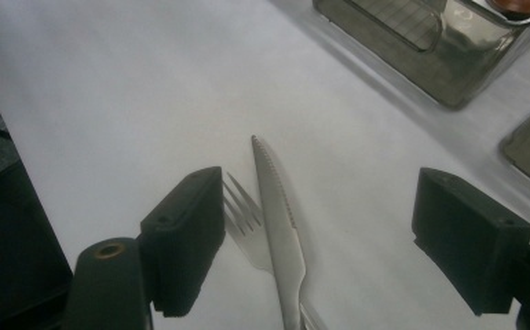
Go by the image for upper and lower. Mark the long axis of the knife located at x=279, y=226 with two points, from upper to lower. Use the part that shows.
x=261, y=135 and x=299, y=329

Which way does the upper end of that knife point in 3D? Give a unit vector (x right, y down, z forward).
[-0.17, -0.87, 0.47]

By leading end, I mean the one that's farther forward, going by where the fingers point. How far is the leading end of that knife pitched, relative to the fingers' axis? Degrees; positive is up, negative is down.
44

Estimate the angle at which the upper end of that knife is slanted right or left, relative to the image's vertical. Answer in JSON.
{"direction": "left", "degrees": 11}

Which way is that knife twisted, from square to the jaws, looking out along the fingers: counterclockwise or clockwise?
counterclockwise

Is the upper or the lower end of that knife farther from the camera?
upper

